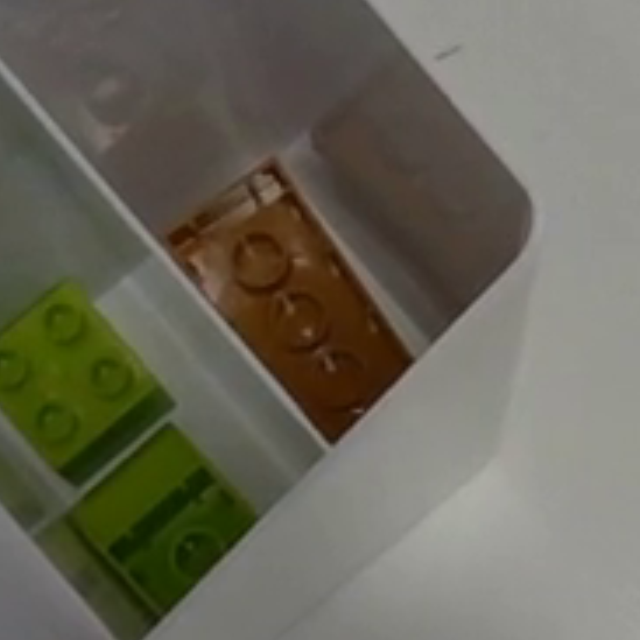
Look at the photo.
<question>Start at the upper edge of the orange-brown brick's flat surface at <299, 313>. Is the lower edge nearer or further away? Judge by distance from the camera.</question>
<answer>nearer</answer>
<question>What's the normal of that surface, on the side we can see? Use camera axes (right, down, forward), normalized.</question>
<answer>[-0.08, -0.30, -0.95]</answer>
